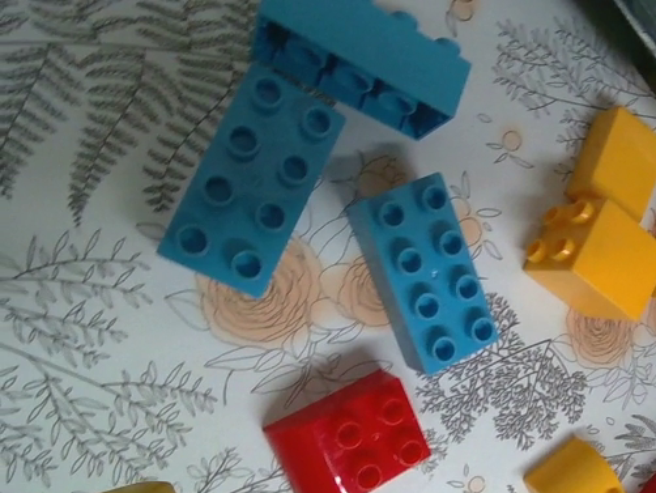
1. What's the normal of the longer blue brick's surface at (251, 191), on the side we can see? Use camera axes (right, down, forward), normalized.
[0.21, -0.05, -0.98]
